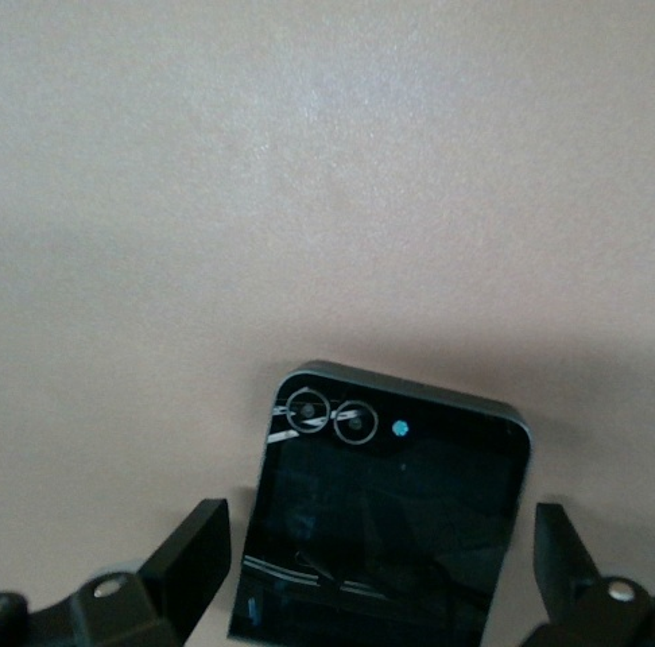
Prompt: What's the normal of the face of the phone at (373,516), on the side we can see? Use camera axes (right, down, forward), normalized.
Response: x=-0.21, y=0.11, z=-0.97

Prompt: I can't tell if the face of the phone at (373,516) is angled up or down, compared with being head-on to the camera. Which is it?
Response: Down

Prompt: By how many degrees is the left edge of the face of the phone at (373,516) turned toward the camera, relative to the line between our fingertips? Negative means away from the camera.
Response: -2

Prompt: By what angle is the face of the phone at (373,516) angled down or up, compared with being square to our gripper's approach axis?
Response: 0°

